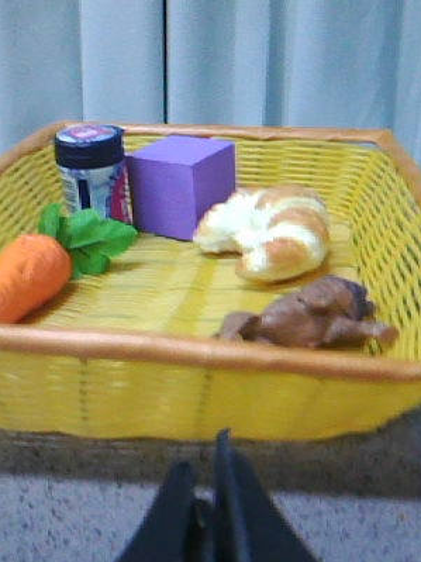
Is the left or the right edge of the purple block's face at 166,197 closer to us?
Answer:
Right.
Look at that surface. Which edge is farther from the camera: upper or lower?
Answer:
Lower.
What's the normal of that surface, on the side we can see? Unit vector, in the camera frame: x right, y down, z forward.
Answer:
(-0.51, 0.43, -0.74)
